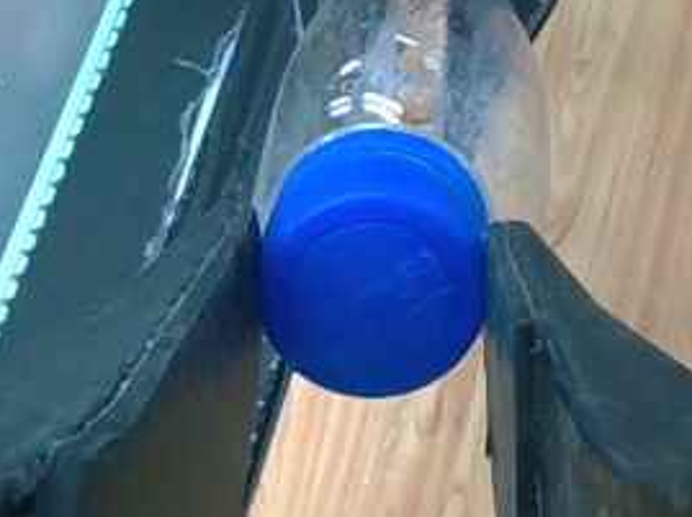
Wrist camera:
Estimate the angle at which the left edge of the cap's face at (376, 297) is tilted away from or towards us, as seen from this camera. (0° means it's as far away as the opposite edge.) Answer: 2° towards us.
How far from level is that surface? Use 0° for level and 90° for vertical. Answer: 43°.
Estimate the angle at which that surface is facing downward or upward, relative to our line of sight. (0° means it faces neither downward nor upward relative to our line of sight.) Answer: 27° downward.
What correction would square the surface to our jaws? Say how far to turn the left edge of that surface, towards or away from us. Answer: Turn it 4° away from us.
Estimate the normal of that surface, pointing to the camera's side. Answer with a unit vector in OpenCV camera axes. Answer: x=0.00, y=0.42, z=-0.91
